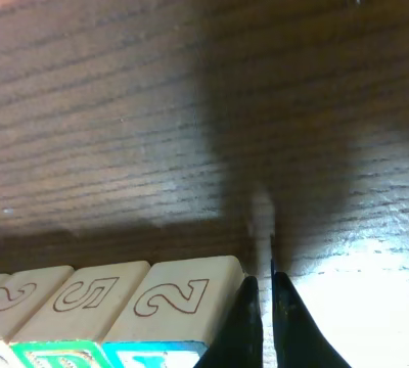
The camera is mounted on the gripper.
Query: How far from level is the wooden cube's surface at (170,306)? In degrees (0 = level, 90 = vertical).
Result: 87 degrees
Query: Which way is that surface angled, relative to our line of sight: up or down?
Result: up
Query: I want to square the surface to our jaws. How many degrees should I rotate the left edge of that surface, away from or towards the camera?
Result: turn it towards the camera by 13 degrees
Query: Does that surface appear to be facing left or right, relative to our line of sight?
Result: left
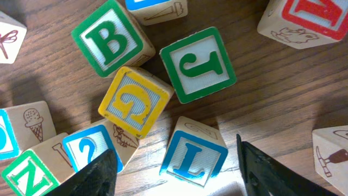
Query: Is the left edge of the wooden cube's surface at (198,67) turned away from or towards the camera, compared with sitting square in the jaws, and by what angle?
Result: away by 6 degrees
